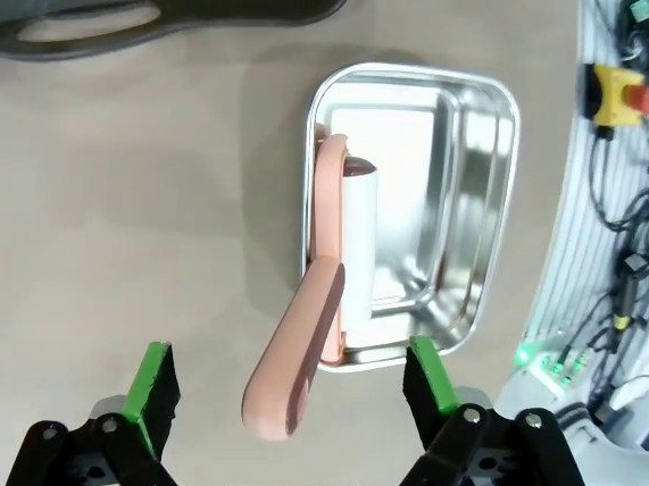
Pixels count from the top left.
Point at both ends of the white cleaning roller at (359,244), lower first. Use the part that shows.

(355,331) and (361,157)

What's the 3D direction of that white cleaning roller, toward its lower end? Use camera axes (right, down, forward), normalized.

x=0.01, y=0.91, z=0.40

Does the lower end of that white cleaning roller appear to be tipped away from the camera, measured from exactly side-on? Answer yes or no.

Yes

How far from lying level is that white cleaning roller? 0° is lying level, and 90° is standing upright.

1°

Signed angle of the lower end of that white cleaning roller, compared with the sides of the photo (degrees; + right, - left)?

-2

